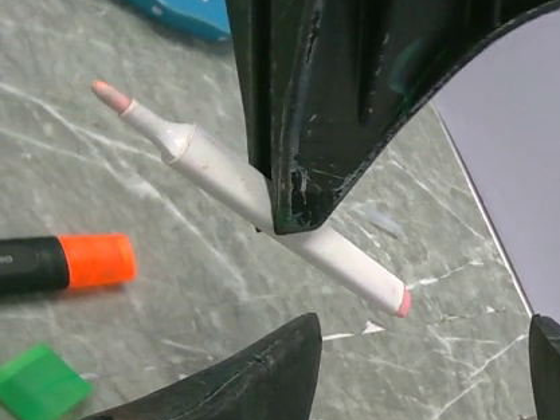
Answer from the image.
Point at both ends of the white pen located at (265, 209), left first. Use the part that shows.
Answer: (93, 85) and (407, 312)
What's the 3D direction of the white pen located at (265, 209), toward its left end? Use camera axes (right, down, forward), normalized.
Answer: [-0.71, -0.54, -0.45]
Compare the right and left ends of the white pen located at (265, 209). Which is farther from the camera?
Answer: Right.
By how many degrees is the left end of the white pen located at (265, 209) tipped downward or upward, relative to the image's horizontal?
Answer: Up by 36 degrees.
